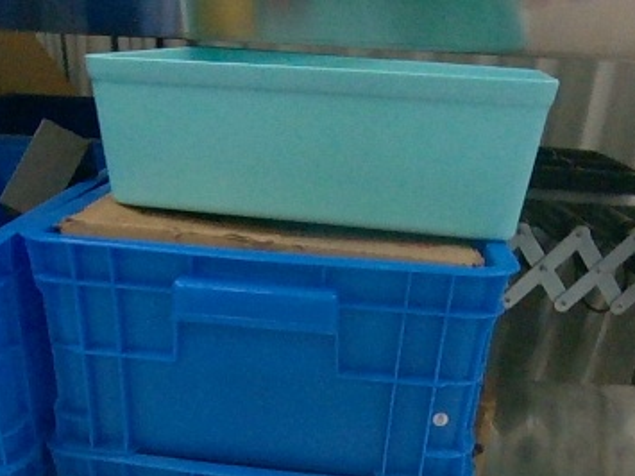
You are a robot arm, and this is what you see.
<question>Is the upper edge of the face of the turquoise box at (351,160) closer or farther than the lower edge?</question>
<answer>closer</answer>
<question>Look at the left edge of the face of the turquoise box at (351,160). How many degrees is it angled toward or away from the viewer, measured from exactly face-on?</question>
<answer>7° away</answer>
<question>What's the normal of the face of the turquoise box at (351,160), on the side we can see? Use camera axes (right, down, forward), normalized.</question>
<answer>[-0.16, 0.29, -0.94]</answer>
